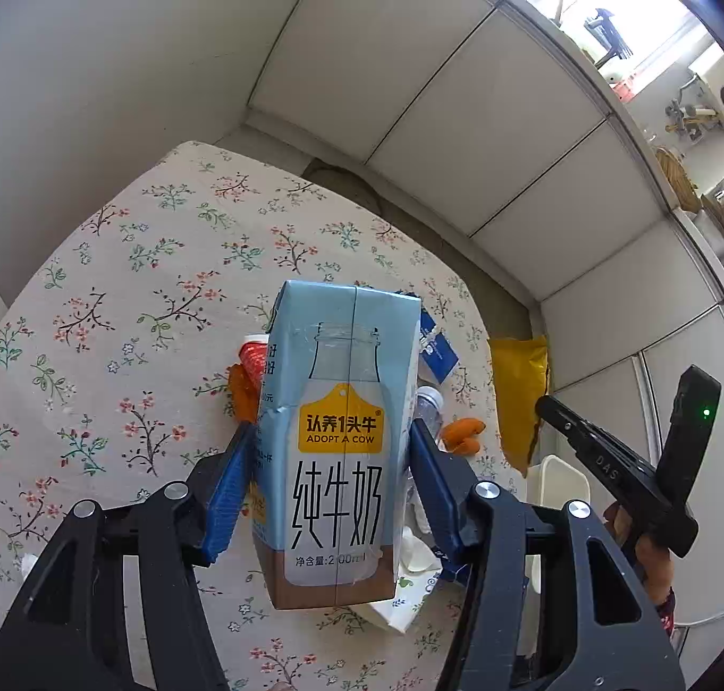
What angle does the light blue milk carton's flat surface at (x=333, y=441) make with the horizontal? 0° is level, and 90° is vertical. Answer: 24 degrees
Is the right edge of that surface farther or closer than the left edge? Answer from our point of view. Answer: farther
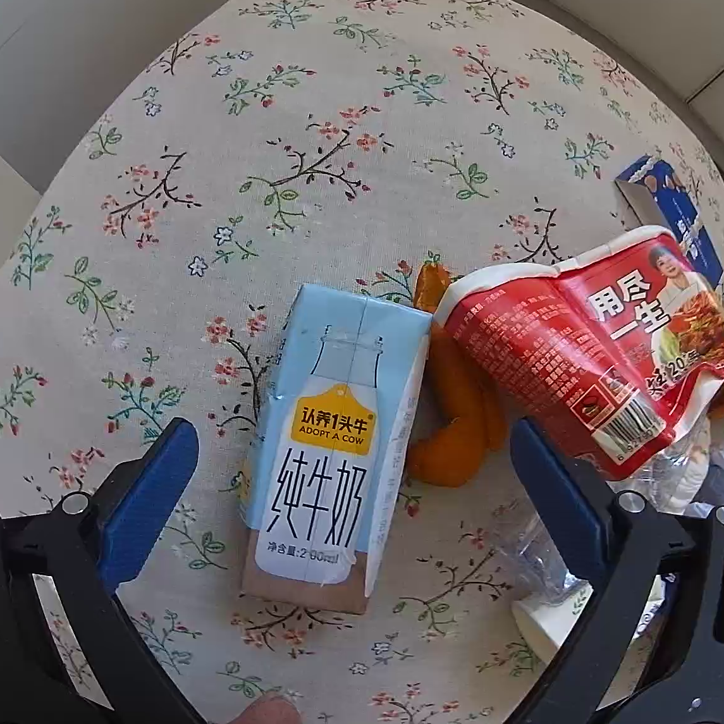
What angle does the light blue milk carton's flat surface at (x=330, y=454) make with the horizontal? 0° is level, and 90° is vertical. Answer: 3 degrees
